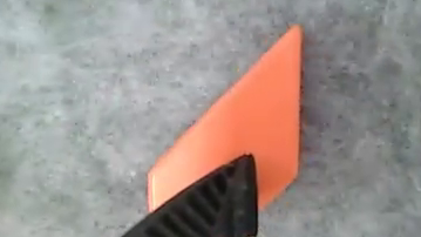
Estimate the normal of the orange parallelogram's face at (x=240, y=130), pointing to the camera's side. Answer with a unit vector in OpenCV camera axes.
x=-0.16, y=0.20, z=-0.97
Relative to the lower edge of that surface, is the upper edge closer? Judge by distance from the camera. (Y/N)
Y
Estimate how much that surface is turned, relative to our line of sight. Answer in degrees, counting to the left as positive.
6
